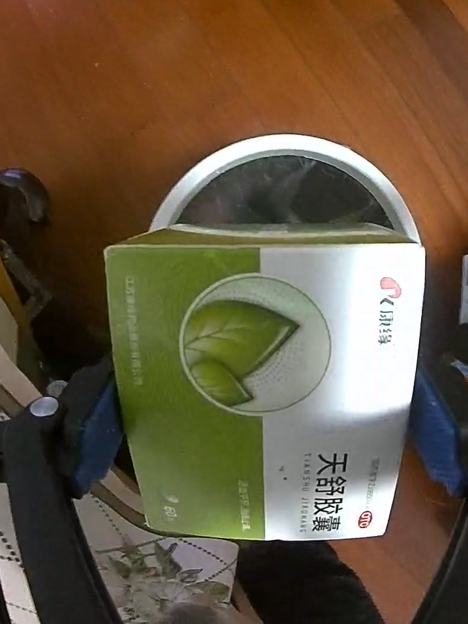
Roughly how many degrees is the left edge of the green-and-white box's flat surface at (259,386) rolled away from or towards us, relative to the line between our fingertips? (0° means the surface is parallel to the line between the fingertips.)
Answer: 0°
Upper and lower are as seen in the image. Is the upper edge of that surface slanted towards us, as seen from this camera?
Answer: yep
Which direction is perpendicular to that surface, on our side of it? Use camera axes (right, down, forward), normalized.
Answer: [-0.07, 0.27, -0.96]
